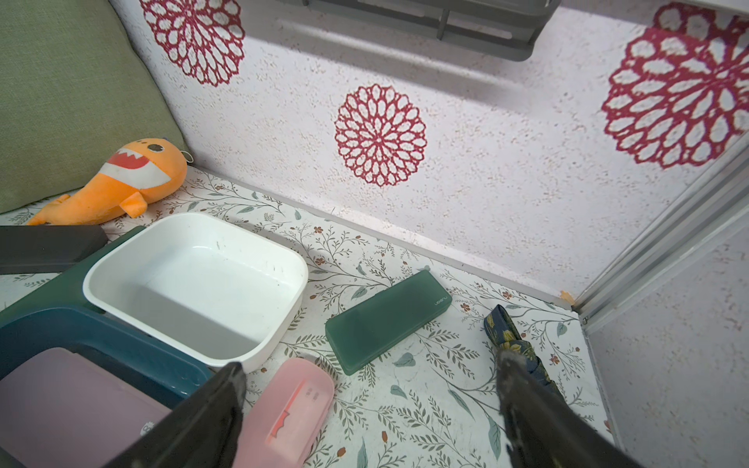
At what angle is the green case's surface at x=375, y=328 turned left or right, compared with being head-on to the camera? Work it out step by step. Normal (right, down, forward): x=0.16, y=-0.67, z=-0.72
Result: right by 10°
